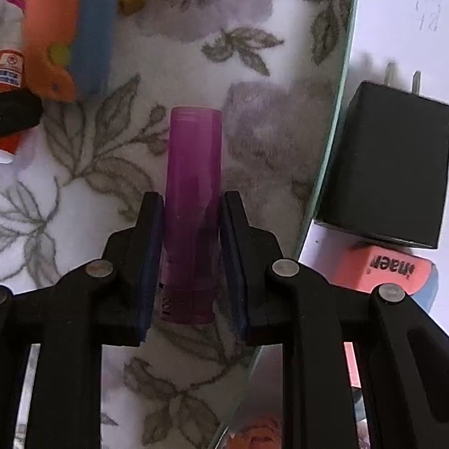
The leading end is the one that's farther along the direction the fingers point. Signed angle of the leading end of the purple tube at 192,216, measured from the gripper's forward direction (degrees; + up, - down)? 61
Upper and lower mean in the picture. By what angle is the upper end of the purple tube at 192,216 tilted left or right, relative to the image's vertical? 2 degrees right
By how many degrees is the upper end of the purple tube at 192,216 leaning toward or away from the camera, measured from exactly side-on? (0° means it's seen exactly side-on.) 4 degrees toward the camera
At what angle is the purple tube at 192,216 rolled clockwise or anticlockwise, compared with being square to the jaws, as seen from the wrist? 2 degrees clockwise
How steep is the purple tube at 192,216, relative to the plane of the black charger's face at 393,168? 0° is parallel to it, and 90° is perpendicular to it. 6 degrees
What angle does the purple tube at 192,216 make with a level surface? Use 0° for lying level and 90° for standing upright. 1 degree
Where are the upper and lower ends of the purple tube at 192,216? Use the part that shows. 195,107 and 188,324
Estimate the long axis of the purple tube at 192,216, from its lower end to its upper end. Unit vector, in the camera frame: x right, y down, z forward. (0.02, -1.00, -0.08)
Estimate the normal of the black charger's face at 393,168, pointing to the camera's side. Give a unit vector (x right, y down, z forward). (-0.11, -0.04, -0.99)
